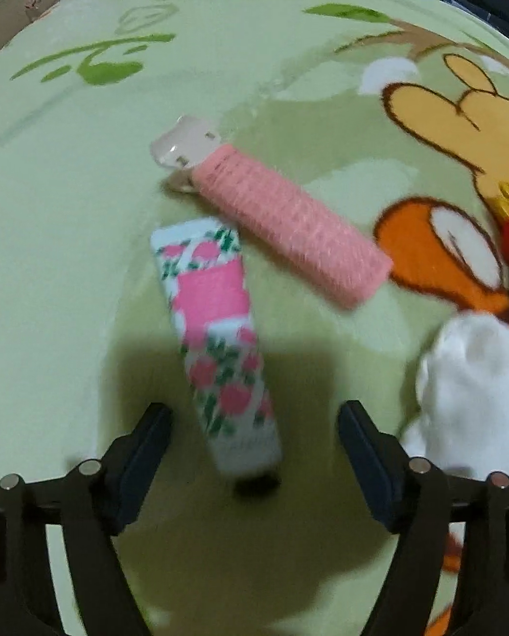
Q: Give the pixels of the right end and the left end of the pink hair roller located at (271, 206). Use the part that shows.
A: (375, 292) and (159, 133)
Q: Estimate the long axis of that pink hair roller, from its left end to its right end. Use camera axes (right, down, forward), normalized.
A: x=0.77, y=0.63, z=-0.03
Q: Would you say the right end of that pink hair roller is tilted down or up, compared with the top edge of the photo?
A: down
